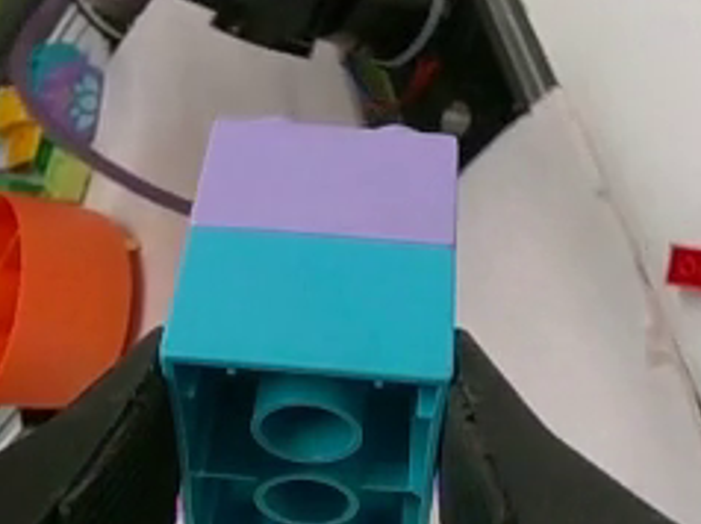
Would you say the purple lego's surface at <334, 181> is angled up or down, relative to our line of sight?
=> Up.
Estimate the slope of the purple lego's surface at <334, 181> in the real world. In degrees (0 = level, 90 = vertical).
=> 57 degrees.
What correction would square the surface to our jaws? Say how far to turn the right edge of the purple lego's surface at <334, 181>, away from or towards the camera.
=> Turn it 1 degree towards the camera.
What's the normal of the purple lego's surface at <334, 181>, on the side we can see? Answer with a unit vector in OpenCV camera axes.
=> x=0.02, y=-0.65, z=-0.76
